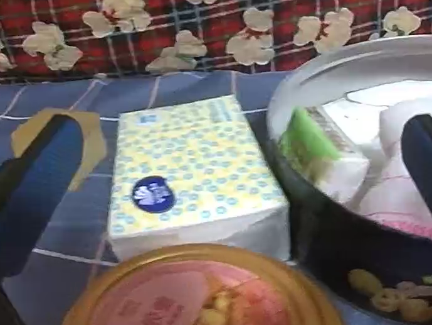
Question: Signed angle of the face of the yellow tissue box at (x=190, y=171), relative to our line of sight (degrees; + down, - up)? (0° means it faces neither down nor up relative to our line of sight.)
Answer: -50

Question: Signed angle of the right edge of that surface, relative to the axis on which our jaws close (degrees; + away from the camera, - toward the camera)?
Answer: -6

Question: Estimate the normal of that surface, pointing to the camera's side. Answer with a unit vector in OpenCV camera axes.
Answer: [-0.12, -0.77, -0.62]

